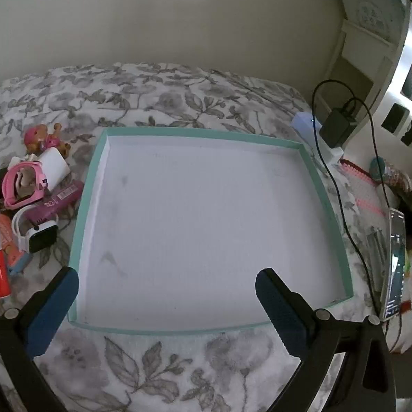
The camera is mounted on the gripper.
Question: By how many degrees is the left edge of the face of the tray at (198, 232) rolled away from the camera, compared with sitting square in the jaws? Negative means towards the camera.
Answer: -2

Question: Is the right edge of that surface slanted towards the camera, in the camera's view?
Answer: Nope

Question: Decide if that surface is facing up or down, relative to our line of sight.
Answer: Up

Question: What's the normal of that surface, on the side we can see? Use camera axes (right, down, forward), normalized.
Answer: x=0.20, y=-0.51, z=-0.84

